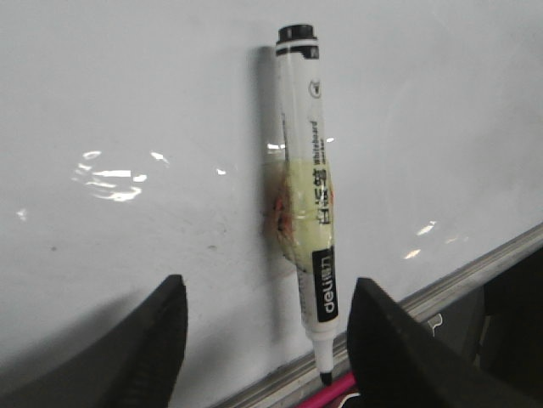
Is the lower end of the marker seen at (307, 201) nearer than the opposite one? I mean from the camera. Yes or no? No.
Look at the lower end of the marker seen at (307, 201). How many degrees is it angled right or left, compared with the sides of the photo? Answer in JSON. {"direction": "right", "degrees": 5}
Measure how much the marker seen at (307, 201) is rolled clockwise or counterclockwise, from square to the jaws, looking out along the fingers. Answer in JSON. {"direction": "counterclockwise", "degrees": 8}
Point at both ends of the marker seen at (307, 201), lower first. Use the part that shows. (324, 384) and (291, 25)
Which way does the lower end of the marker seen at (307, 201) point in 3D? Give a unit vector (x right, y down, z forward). [0.10, 0.98, 0.16]
